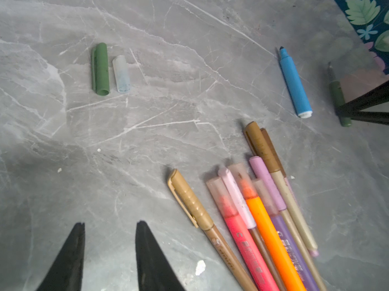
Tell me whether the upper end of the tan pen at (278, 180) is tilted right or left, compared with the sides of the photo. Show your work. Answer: Ends: upper (248, 123); lower (318, 256)
Result: left
